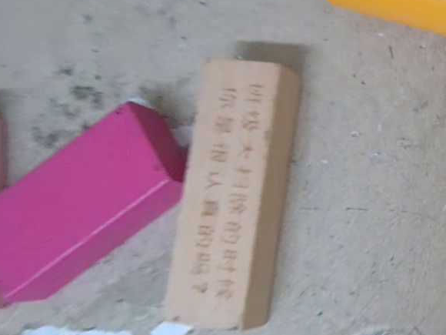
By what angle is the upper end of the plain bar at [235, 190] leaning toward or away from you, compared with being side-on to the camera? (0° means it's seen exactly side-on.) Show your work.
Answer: Ends: upper [259, 58]; lower [209, 329]
Axis, lower to upper (right, down, forward): x=0.18, y=-0.98, z=0.07
Result: 2° away
